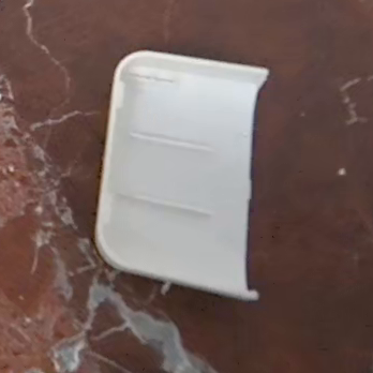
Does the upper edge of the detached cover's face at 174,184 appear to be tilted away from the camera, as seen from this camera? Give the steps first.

Normal (right, down, forward): x=0.45, y=-0.18, z=-0.88
Result: Yes.

